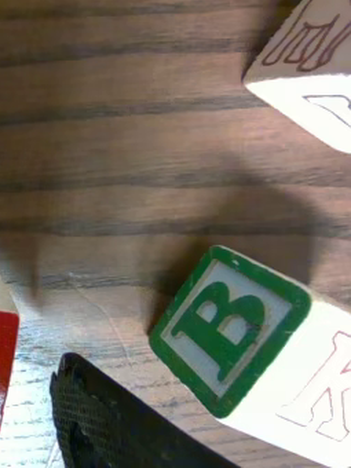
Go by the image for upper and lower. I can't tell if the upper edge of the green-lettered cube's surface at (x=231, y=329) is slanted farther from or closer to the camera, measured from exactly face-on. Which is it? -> Farther from the camera
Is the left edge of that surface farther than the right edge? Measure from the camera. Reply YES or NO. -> YES
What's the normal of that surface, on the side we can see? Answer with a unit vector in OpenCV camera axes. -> (-0.71, -0.38, -0.59)
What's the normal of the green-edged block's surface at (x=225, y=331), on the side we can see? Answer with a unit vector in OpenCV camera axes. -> (-0.71, -0.39, -0.58)
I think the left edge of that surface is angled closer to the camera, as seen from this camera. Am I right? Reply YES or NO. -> NO
